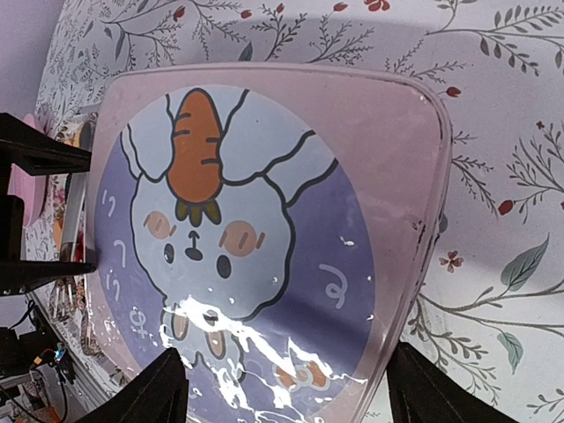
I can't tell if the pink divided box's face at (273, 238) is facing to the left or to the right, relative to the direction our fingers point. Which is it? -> to the left
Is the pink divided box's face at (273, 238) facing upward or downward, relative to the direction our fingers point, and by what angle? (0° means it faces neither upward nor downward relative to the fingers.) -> 22° upward
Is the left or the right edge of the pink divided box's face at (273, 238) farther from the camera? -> the left edge
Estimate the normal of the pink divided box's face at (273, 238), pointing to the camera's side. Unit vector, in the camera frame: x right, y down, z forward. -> (-0.45, 0.07, -0.89)
